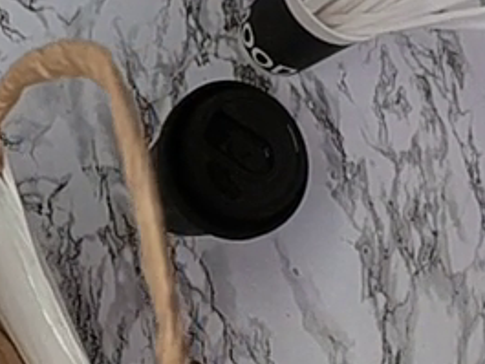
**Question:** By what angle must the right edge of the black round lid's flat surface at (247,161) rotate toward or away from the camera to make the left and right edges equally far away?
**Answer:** turn it toward the camera by 28 degrees

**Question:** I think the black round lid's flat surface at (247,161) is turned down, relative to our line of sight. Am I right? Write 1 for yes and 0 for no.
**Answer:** 0

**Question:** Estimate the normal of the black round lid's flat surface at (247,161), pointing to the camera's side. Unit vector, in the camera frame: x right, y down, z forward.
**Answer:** x=0.45, y=-0.17, z=-0.88

